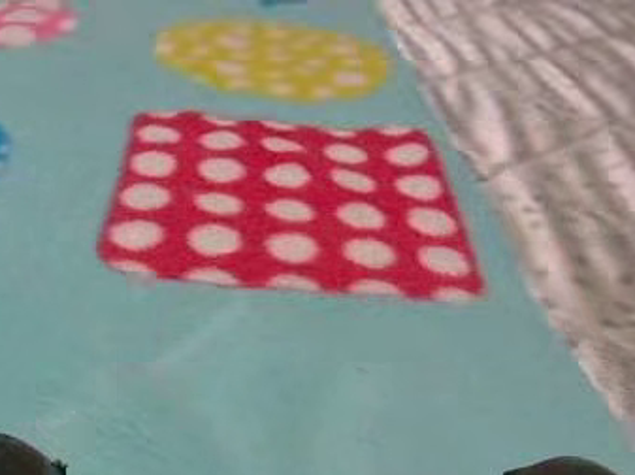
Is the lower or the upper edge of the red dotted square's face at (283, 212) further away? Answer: Upper.
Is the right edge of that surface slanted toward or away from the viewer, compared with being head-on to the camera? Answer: Away.
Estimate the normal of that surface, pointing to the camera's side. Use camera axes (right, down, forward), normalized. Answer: (0.16, -0.87, -0.46)
